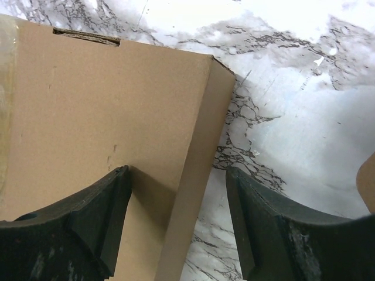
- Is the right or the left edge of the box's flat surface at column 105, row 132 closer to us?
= The right edge.
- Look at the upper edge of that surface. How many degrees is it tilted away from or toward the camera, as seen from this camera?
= Toward the camera by 7 degrees.
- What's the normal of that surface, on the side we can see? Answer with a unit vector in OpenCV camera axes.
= x=-0.37, y=0.12, z=-0.92
